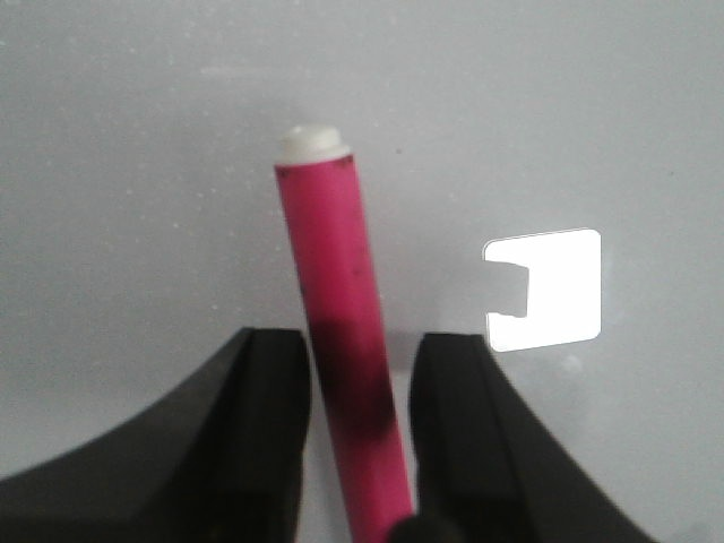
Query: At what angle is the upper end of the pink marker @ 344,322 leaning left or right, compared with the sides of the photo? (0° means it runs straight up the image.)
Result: 10° left
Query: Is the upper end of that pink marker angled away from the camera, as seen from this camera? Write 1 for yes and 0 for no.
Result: 0
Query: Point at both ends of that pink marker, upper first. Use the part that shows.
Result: 309,125 and 383,542
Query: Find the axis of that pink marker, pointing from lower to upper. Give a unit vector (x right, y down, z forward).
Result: x=-0.15, y=-0.92, z=-0.36
